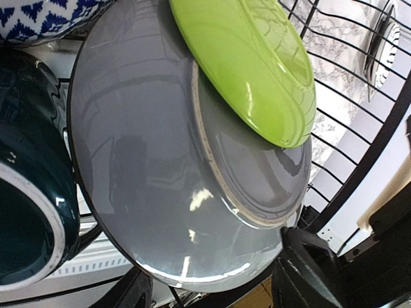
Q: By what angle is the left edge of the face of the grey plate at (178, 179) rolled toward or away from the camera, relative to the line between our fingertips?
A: 31 degrees toward the camera
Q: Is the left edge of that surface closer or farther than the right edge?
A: closer
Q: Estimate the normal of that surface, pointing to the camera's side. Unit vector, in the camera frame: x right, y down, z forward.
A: [0.48, 0.01, -0.87]
